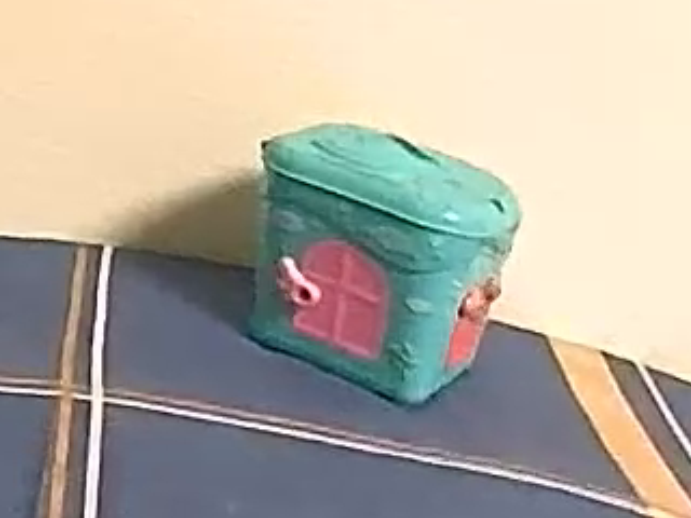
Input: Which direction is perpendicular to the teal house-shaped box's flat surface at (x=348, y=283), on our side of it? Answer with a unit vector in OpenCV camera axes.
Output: x=-0.42, y=0.29, z=-0.86
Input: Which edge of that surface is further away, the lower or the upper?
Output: lower
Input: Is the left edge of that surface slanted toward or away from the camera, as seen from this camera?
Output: away
